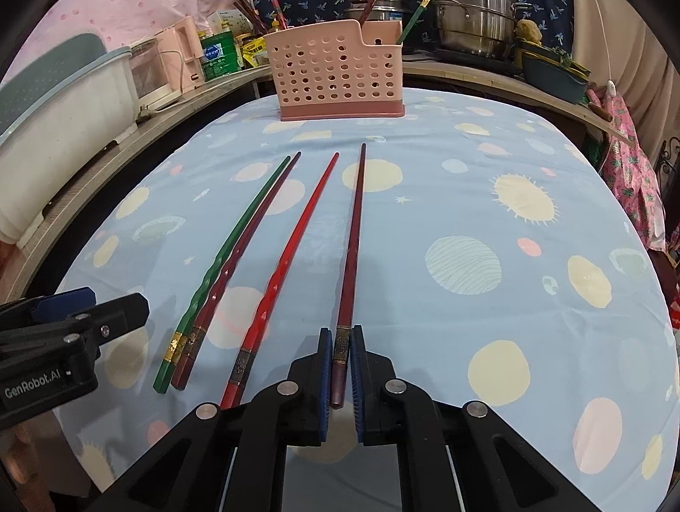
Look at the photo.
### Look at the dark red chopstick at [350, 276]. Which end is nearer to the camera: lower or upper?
The lower end.

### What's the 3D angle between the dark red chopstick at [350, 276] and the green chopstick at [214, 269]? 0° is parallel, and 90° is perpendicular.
6 deg.

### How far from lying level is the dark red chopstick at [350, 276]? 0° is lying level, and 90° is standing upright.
0 deg.

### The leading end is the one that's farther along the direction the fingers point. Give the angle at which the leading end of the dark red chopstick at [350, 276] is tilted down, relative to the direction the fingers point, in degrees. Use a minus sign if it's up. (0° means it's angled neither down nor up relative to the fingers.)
-38

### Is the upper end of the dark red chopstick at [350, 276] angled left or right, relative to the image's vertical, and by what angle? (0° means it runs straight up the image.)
Right by 6 deg.

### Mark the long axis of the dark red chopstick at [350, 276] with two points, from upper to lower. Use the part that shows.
[364, 143] and [334, 408]

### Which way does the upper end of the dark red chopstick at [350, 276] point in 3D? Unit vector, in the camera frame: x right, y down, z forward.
[0.11, -0.76, 0.64]

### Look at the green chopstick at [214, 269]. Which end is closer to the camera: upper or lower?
The lower end.

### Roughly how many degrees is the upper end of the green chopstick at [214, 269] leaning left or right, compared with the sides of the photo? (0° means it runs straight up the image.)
Right by 29 deg.

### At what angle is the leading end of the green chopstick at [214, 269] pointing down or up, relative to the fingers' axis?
Up by 38 deg.

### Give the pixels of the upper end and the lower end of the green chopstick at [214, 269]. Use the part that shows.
[290, 156] and [157, 391]

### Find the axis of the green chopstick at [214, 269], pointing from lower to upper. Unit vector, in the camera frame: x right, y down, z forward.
[0.21, -0.74, 0.63]

